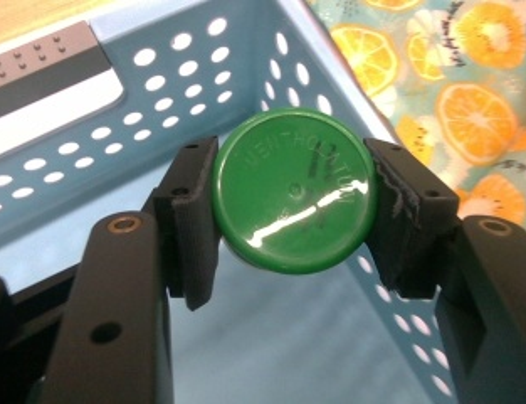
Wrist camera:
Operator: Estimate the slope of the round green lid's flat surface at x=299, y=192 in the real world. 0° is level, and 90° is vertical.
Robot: 6°.
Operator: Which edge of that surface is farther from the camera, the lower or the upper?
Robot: Upper.
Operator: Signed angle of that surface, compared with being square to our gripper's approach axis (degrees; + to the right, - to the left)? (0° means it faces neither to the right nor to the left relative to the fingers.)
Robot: 5
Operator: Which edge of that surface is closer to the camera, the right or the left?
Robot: Left.
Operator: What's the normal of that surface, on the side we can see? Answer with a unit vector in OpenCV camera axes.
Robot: x=0.07, y=-0.16, z=-0.98
